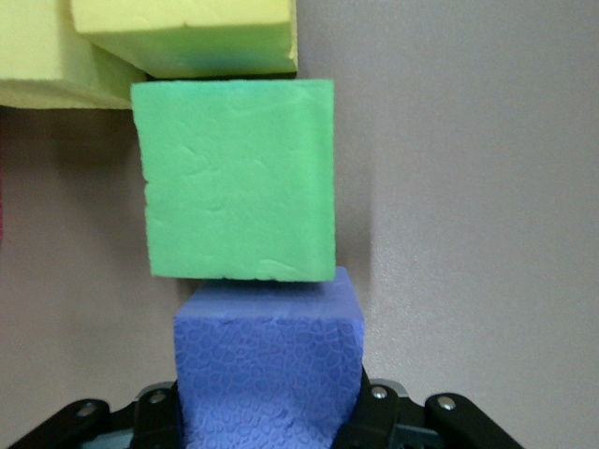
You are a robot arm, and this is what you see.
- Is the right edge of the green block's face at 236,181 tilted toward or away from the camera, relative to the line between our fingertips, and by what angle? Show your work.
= Normal (right, down, forward): (0.00, 0.17, -0.98)
Line between the fingertips: (1.00, -0.01, 0.00)
Result: 0 degrees
